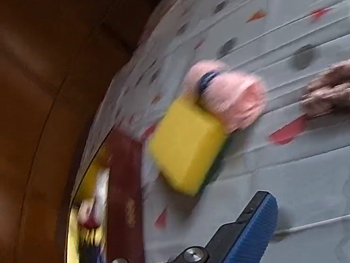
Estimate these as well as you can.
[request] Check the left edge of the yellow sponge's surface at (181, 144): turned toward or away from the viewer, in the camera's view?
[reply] Away
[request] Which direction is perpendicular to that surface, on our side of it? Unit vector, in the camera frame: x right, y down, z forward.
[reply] x=-0.78, y=-0.42, z=-0.46
